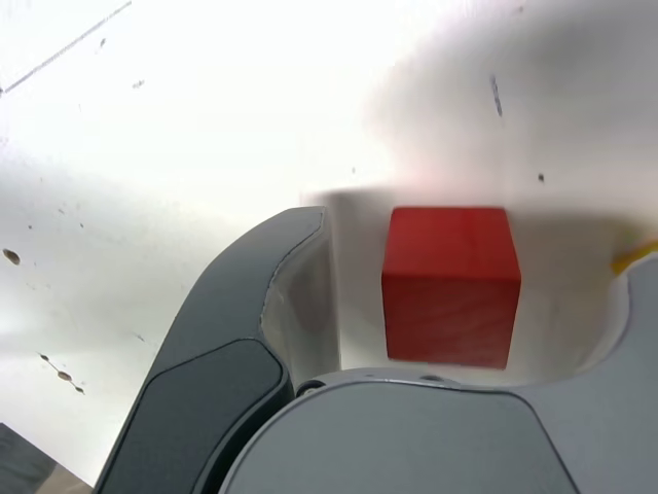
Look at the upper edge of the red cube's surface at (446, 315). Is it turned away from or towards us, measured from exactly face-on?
towards
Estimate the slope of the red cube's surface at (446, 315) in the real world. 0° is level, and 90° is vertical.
5 degrees
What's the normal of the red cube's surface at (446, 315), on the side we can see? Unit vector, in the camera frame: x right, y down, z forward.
(-0.19, 0.51, -0.84)
